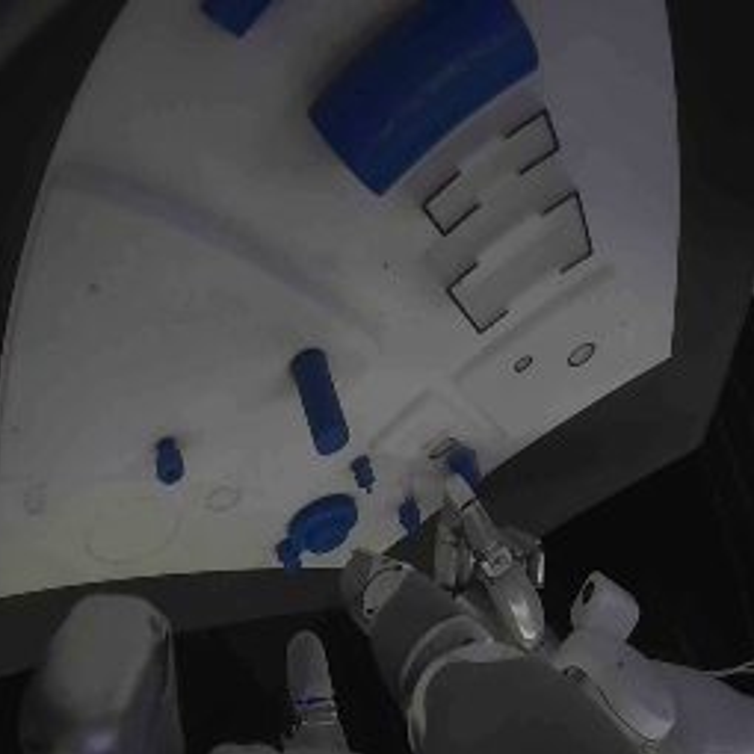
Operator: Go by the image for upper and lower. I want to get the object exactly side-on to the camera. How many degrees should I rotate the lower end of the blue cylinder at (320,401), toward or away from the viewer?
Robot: Turn it 33° away from the viewer
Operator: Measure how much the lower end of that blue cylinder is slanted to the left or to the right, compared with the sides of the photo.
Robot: 18° to the right
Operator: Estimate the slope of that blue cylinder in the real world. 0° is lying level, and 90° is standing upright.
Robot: 86°
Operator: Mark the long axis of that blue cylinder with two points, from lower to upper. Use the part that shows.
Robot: (335,450) and (304,351)
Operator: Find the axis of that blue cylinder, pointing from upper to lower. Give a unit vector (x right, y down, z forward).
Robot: (0.34, 0.77, -0.53)
